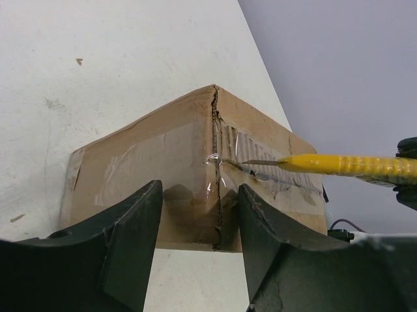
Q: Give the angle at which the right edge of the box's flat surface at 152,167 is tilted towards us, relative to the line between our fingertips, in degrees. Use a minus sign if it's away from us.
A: 43
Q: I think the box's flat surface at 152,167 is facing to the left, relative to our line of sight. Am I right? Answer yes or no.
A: yes
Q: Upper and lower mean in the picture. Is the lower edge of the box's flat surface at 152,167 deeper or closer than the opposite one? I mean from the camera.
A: closer
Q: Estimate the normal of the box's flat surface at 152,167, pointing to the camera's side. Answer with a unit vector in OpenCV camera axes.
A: x=-0.68, y=-0.22, z=-0.69
